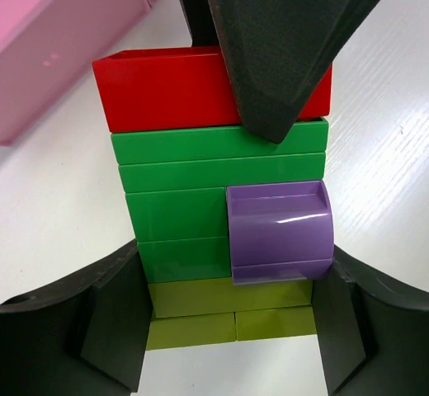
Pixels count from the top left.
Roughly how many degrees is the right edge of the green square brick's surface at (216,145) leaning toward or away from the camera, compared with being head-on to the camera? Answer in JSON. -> {"direction": "away", "degrees": 1}
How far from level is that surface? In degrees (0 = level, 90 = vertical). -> 25°
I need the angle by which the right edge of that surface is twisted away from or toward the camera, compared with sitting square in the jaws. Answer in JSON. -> {"direction": "away", "degrees": 5}
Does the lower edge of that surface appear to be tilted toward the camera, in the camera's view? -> no
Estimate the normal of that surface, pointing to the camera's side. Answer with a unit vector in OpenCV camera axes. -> x=0.01, y=0.50, z=-0.86
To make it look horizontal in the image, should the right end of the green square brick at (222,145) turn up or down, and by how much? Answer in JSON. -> {"turn": "down", "degrees": 2}
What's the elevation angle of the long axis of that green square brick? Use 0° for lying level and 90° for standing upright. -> 2°
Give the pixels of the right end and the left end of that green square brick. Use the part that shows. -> (328,142) and (112,148)
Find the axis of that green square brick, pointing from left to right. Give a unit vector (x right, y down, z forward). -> x=1.00, y=-0.04, z=-0.01
